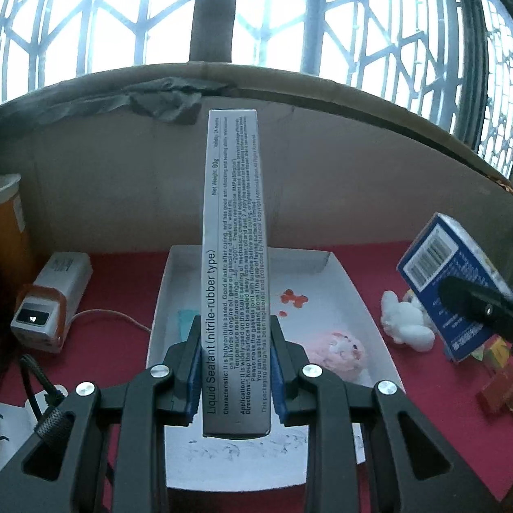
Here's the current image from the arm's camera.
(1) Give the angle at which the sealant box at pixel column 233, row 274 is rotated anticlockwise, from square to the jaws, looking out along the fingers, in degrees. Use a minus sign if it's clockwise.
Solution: 2
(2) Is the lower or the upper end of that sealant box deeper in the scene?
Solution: Upper.
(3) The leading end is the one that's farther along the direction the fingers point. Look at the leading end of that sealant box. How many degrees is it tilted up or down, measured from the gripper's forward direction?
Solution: 58 degrees up.
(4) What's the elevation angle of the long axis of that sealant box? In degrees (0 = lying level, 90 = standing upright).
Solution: 36 degrees.
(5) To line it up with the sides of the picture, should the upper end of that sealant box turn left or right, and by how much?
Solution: Turn it 1 degree right.
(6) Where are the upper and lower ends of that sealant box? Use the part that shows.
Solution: column 230, row 109 and column 237, row 438
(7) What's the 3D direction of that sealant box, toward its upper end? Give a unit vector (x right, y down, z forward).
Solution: (-0.05, -0.95, 0.30)
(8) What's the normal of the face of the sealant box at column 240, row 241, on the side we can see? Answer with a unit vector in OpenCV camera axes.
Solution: (0.08, -0.29, -0.95)
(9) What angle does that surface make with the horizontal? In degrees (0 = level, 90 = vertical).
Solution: 37 degrees.
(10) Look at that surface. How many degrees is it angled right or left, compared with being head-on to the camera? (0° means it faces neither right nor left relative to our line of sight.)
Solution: 1 degree right.
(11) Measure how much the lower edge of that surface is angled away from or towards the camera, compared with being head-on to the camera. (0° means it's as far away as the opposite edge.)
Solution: 20 degrees towards.
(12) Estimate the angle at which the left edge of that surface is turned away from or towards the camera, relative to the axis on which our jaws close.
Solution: 1 degree away.
